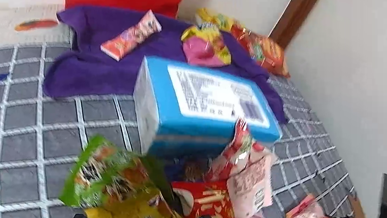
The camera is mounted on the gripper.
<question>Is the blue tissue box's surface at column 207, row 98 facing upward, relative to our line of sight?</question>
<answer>yes</answer>
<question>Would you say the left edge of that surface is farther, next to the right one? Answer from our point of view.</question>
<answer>no</answer>
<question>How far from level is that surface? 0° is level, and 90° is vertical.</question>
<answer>4 degrees</answer>
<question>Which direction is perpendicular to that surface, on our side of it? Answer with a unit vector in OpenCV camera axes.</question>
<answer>[0.44, -0.62, -0.64]</answer>
